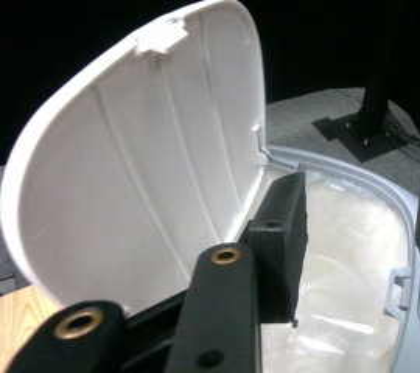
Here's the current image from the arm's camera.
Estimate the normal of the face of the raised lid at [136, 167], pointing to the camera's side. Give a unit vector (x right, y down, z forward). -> [0.87, 0.26, -0.42]
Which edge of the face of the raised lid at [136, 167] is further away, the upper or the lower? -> lower
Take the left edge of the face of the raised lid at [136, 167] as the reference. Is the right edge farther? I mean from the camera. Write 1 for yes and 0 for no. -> 1
